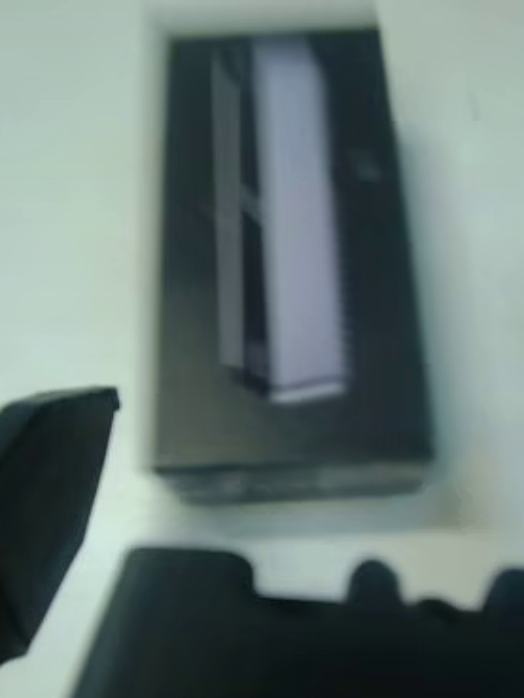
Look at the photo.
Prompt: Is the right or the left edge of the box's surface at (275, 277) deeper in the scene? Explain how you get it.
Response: Normal (right, down, forward): x=-0.15, y=-0.44, z=-0.88
Result: The left edge

